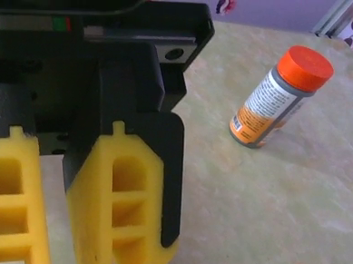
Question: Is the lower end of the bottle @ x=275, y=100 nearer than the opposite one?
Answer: no

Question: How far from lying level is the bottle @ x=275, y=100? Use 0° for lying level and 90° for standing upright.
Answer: 87 degrees

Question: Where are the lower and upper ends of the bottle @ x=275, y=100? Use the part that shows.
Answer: x=237, y=140 and x=320, y=54

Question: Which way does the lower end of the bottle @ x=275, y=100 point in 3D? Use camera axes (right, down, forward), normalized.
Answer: [-0.46, 0.65, 0.60]

